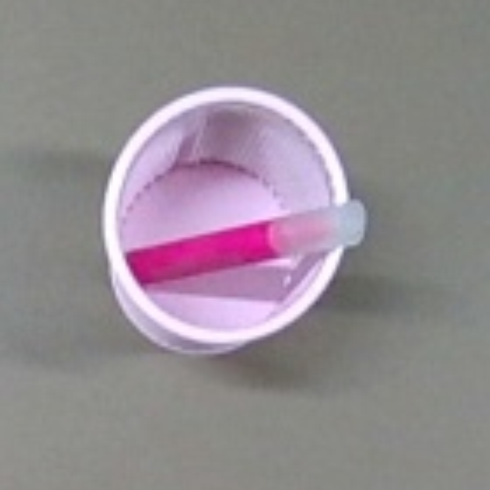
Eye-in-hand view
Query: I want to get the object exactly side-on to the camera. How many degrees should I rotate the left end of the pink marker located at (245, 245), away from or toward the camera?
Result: turn it 42 degrees toward the camera
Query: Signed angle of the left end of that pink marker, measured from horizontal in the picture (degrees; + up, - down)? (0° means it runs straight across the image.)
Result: -11
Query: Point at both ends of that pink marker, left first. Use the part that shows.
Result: (129, 269) and (366, 221)
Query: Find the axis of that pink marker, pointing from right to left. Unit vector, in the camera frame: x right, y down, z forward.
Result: (-0.74, 0.12, 0.67)
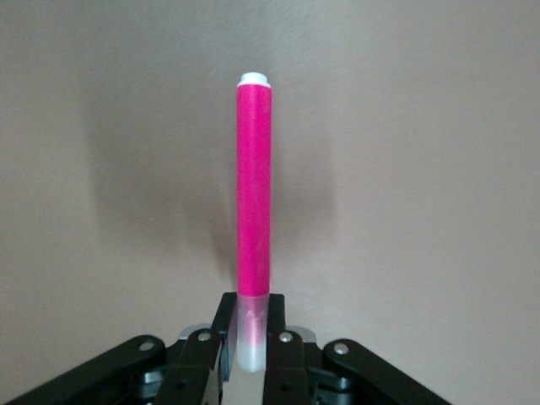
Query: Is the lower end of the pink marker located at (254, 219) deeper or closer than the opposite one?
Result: deeper
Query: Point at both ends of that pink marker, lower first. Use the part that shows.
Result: (251, 371) and (257, 72)
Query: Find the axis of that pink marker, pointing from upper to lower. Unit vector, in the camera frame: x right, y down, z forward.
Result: (-0.03, 0.98, 0.18)
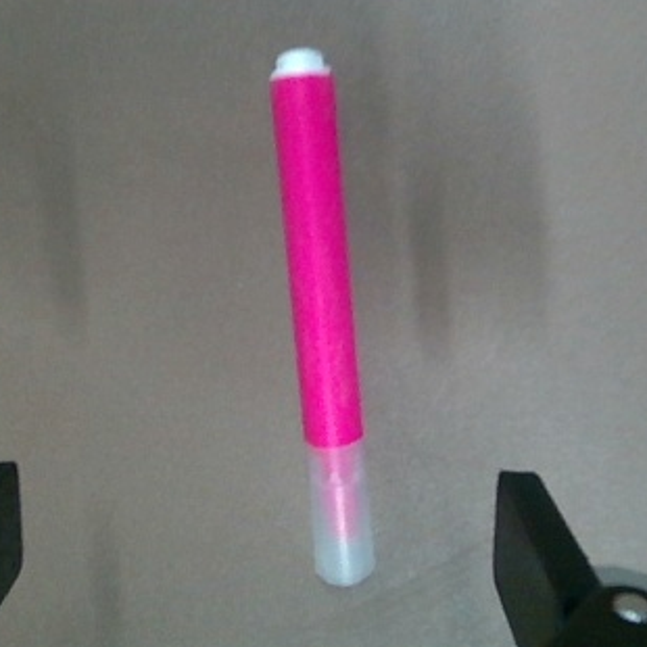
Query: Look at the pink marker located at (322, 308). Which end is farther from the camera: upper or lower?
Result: the lower end
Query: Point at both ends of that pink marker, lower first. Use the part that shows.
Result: (349, 585) and (296, 49)
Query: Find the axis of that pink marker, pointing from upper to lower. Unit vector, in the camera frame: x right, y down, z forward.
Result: (0.10, 0.96, 0.27)
